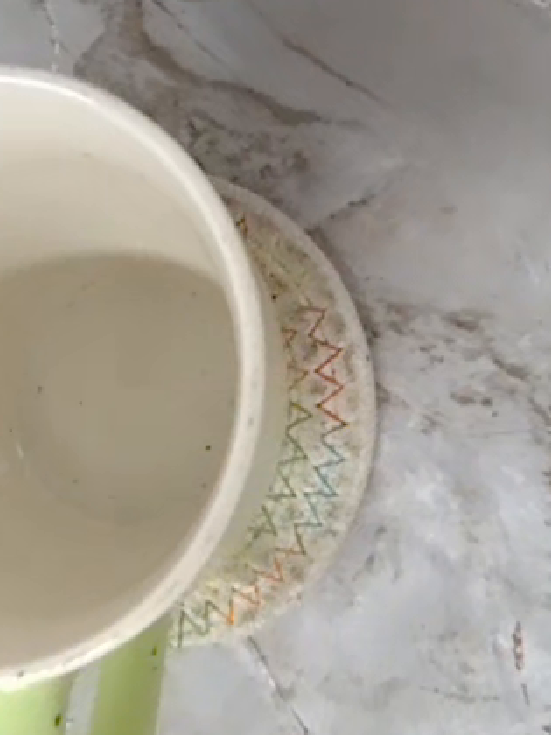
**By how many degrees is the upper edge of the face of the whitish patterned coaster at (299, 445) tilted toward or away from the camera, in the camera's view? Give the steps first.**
Normal (right, down, forward): x=-0.13, y=-0.07, z=-0.99
Result: 1 degree away from the camera.

